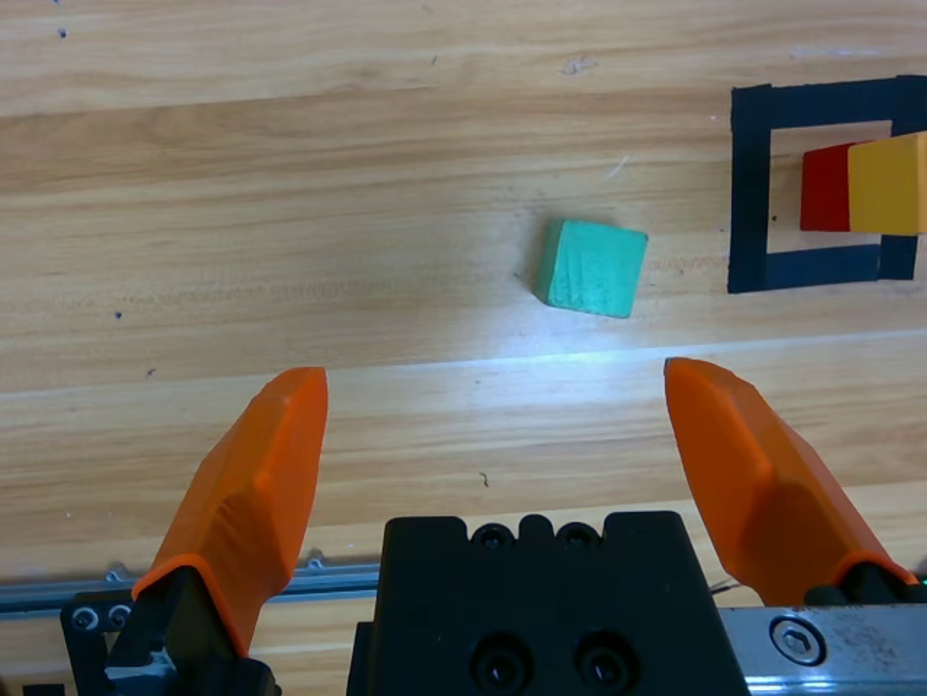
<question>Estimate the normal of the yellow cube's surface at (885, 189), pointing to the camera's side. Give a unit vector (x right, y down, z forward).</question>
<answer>[-0.99, 0.17, 0.01]</answer>
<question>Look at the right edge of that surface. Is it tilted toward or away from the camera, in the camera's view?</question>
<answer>toward</answer>
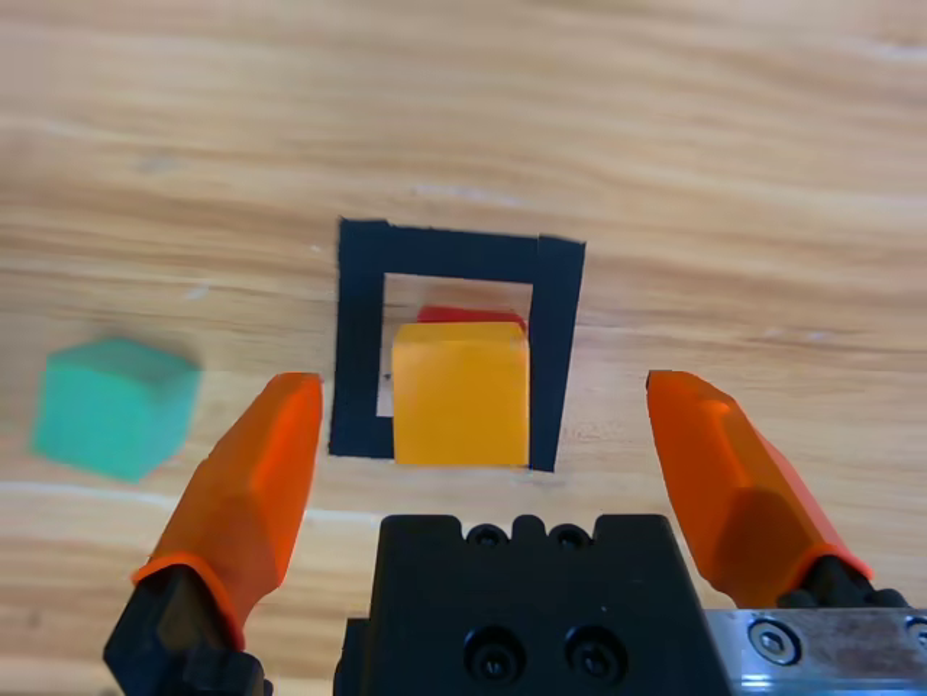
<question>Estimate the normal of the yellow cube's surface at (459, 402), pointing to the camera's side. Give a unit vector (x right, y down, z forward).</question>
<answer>[-0.01, 0.19, -0.98]</answer>
